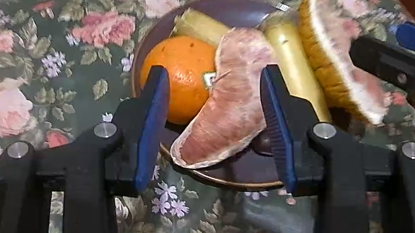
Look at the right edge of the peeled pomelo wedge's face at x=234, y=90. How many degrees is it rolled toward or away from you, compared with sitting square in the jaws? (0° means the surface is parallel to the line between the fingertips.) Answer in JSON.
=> {"direction": "toward", "degrees": 12}
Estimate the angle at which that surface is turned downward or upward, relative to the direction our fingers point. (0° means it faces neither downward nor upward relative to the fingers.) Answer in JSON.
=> {"direction": "up", "degrees": 39}
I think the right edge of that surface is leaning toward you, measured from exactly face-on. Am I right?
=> Yes.
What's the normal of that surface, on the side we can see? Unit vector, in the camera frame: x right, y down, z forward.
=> x=-0.23, y=-0.02, z=-0.97
